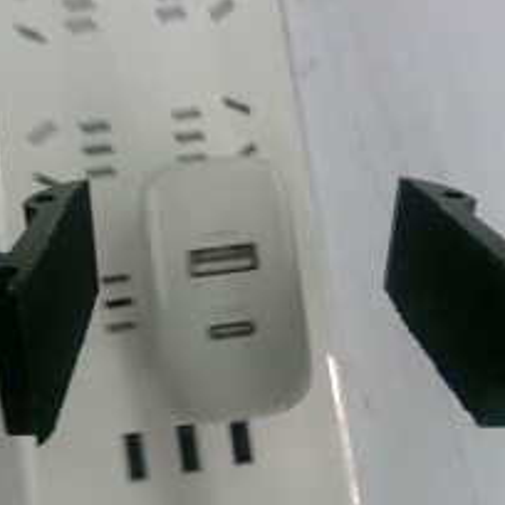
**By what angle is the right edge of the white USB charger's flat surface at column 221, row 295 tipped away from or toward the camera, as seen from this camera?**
away from the camera by 2°

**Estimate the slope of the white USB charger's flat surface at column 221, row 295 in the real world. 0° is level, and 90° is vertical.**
1°

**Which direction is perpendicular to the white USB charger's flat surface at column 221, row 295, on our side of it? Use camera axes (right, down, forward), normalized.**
(0.09, -0.08, -0.99)

